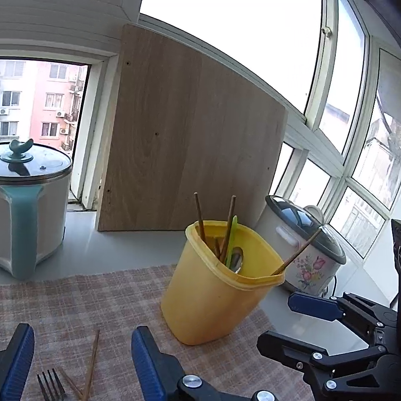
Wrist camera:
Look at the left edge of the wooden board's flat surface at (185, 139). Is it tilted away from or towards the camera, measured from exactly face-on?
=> Towards
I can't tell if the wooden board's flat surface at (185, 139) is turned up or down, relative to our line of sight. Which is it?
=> Down
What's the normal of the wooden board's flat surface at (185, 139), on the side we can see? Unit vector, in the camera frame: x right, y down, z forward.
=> [0.65, 0.36, -0.67]
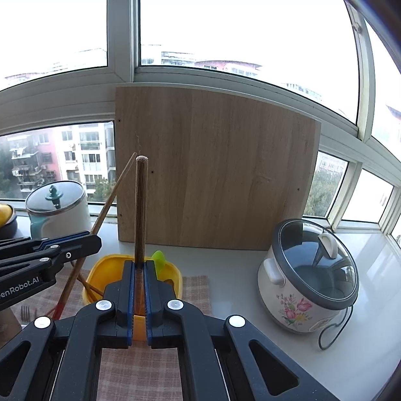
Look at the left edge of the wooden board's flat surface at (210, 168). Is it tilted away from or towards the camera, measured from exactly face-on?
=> Towards
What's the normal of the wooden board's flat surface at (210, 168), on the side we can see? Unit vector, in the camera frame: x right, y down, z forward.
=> [0.14, 0.38, -0.91]
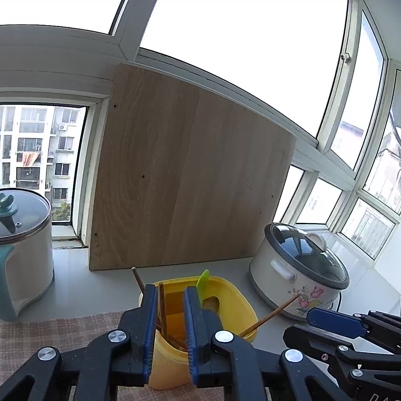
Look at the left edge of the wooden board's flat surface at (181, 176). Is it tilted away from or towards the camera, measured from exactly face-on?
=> Towards
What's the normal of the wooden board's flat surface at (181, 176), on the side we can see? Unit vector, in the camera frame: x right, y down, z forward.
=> [0.56, 0.31, -0.77]
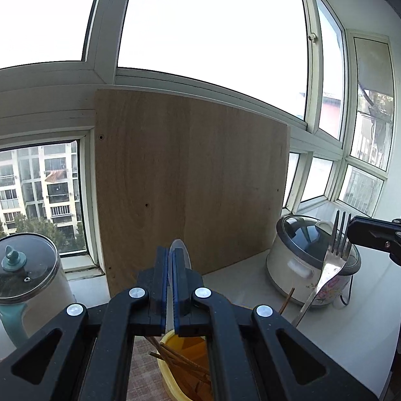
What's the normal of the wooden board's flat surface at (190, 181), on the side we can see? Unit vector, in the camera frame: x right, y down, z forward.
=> [0.57, 0.26, -0.78]
